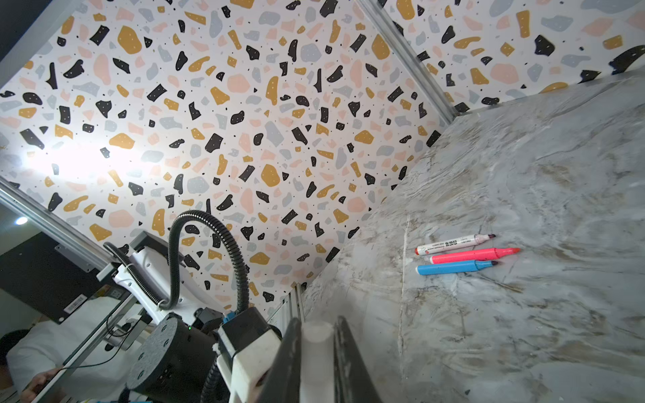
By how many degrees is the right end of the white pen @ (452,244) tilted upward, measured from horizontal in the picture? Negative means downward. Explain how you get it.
Ends: right (495,235); left (415,251)
Result: 11
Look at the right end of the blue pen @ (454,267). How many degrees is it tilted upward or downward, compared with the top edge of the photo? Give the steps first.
Ends: right (498,263); left (416,271)
Result: 6 degrees up
